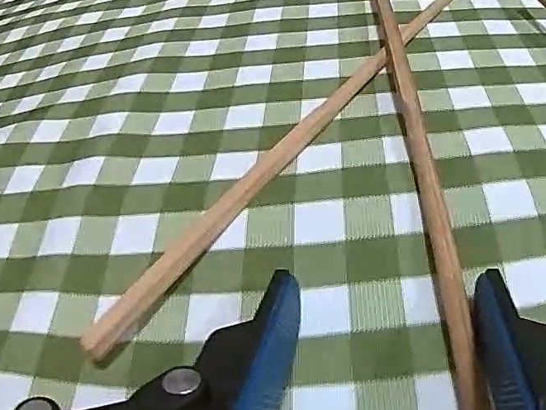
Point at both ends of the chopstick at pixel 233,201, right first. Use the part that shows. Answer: 388,54 and 87,353
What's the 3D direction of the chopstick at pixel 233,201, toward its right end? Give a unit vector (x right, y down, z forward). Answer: (0.60, -0.63, 0.50)
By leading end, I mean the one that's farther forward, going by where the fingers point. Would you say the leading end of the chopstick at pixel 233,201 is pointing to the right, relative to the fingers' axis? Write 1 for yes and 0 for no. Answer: 1
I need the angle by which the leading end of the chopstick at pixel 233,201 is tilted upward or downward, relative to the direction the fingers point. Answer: 25 deg upward.
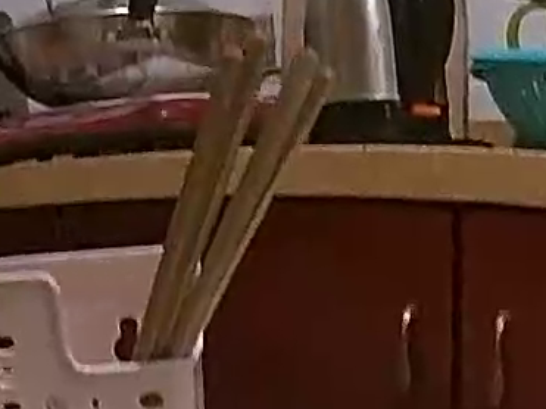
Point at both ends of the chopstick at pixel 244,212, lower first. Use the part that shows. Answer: 169,370 and 320,55
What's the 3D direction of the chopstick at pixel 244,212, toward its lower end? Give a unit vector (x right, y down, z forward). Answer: (-0.41, 0.83, 0.38)
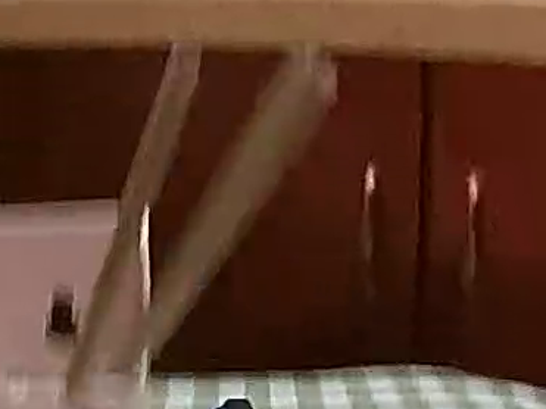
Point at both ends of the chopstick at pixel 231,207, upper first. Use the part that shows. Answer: 325,54 and 133,357
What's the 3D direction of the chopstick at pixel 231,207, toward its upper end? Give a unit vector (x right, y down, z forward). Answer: (0.47, -0.69, -0.55)
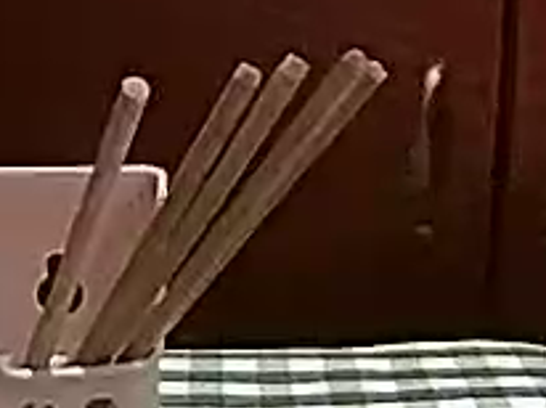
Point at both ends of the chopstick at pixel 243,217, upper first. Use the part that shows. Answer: 370,56 and 113,375
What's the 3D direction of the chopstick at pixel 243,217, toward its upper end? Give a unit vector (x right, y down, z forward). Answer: (0.48, -0.60, -0.63)
